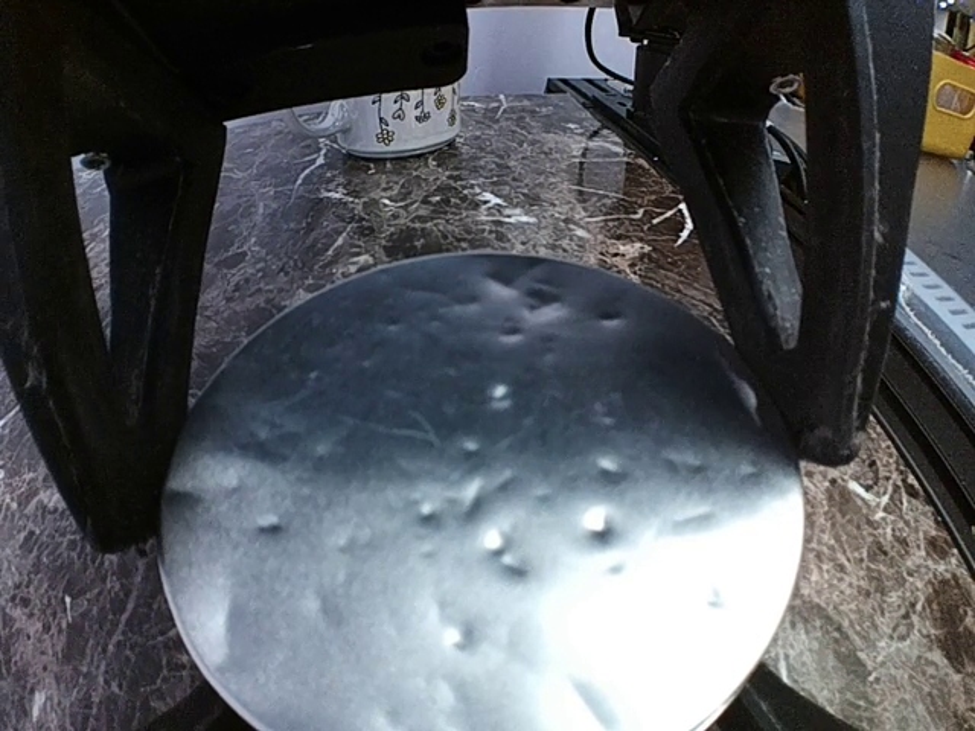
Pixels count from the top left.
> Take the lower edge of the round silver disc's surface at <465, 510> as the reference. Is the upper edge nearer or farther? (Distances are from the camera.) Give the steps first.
Normal (right, down, forward): (-0.03, -0.69, -0.73)
Result: farther
